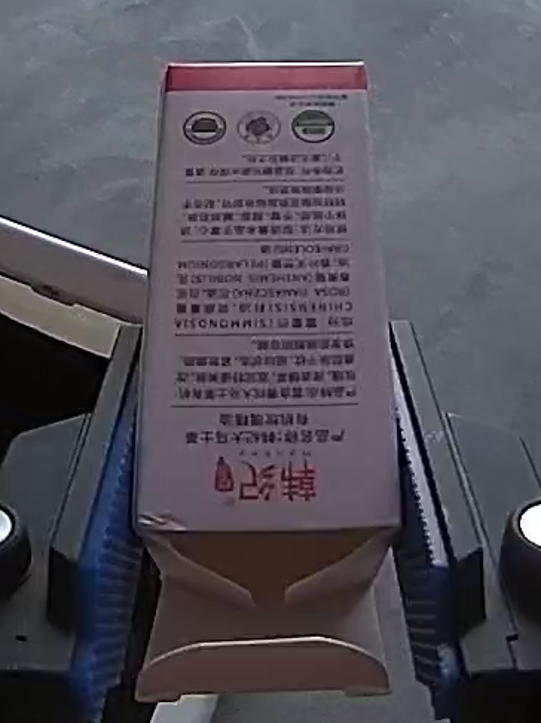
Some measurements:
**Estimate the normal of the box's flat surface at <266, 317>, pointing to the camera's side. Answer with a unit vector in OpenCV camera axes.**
[-0.03, -0.42, -0.91]

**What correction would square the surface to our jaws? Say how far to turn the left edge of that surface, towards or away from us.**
turn it 2 degrees towards us

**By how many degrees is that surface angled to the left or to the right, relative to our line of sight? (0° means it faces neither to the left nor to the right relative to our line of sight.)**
2 degrees to the left

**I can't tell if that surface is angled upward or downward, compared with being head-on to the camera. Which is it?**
upward

